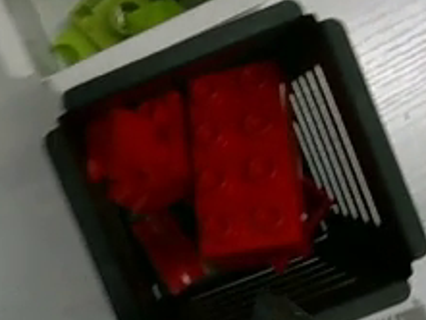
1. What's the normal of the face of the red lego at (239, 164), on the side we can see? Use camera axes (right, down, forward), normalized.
(-0.21, -0.32, -0.92)
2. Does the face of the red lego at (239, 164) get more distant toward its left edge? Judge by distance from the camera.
Yep
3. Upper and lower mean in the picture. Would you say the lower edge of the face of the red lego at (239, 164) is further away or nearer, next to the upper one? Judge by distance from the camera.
Nearer
